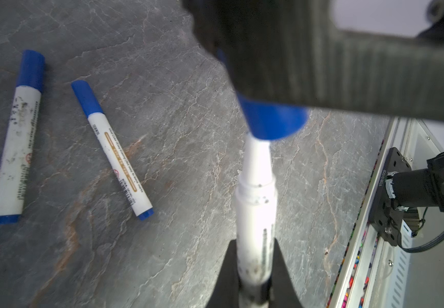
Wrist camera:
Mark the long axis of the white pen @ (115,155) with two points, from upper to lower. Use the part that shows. (77,80) and (147,217)
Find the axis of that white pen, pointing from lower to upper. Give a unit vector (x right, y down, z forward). x=-0.50, y=-0.86, z=0.11
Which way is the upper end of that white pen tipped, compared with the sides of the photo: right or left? Left
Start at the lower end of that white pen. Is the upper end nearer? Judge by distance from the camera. No
